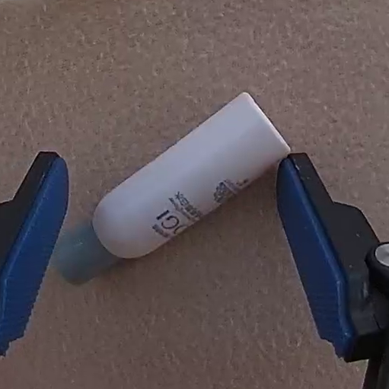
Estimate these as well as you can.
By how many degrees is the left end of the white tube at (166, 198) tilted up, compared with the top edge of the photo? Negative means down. -34
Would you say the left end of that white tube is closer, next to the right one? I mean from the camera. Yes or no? No
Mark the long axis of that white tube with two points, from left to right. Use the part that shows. (58, 268) and (271, 123)
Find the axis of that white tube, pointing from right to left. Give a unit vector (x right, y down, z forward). x=-0.79, y=0.55, z=0.26
